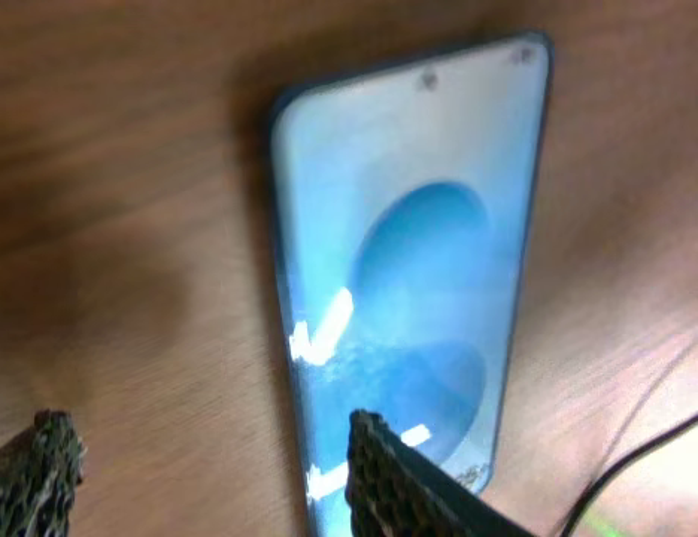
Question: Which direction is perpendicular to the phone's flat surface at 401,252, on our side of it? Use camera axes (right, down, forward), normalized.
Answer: [0.60, 0.34, -0.72]

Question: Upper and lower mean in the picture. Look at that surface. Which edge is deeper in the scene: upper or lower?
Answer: the lower edge

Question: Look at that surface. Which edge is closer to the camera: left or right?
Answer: the left edge

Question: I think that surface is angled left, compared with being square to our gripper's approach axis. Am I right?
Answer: no

